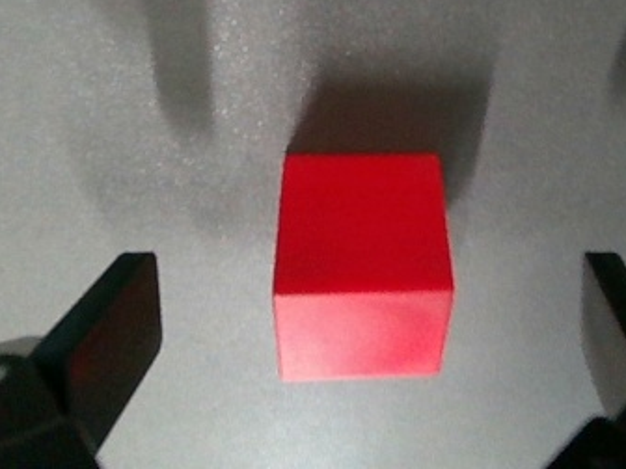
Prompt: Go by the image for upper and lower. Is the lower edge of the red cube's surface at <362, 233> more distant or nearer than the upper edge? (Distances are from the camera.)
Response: Nearer.

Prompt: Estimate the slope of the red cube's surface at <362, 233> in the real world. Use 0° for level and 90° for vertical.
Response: 88 degrees.

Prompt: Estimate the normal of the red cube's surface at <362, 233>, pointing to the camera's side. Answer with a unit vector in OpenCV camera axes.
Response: [-0.02, -0.61, -0.79]

